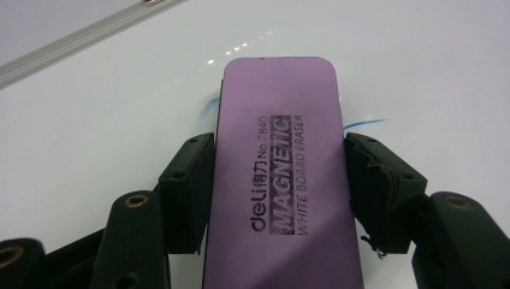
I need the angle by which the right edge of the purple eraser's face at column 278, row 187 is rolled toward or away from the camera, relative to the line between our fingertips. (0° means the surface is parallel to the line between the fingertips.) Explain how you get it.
Normal (right, down, forward): (-0.04, -0.38, -0.92)
Line between the fingertips: (1.00, 0.00, 0.00)
Result: Toward the camera by 2 degrees.

